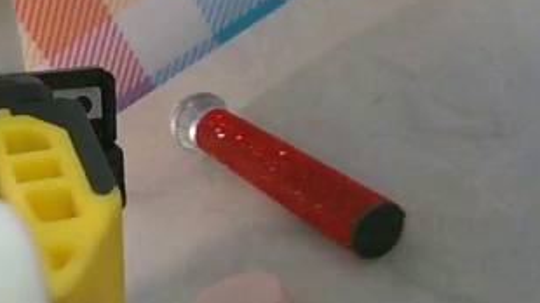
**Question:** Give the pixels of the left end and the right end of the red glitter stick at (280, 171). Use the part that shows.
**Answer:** (177, 105) and (395, 245)

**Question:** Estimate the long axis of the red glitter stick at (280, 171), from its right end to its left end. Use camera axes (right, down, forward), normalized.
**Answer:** (-0.56, -0.37, 0.74)

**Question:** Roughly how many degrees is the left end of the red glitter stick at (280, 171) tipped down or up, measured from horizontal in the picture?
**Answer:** 33 deg up

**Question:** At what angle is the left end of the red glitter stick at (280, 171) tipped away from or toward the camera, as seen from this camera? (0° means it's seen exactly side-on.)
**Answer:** 48 deg away from the camera

